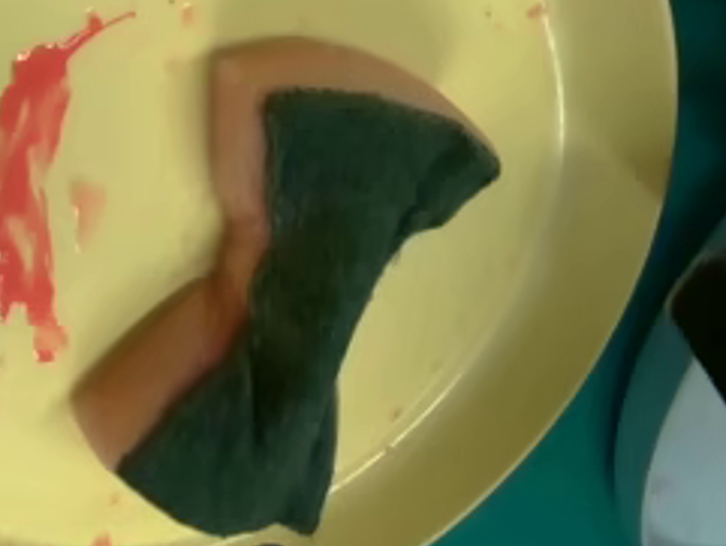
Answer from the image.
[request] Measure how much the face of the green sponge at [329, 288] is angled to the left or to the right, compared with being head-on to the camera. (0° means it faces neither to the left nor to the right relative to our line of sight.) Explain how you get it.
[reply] Normal (right, down, forward): (0.36, 0.29, -0.89)
Result: Right by 21 degrees
